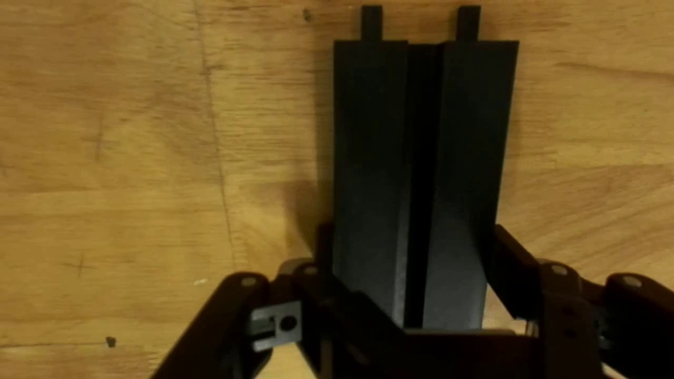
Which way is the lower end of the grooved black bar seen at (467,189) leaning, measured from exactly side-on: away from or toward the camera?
Away

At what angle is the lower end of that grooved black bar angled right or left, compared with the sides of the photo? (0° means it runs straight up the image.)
Left by 7°

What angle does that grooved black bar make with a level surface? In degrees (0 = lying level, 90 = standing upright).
3°

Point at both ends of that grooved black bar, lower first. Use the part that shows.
(450,333) and (485,41)

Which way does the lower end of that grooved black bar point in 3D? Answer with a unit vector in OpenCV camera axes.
(-0.03, 0.97, 0.25)

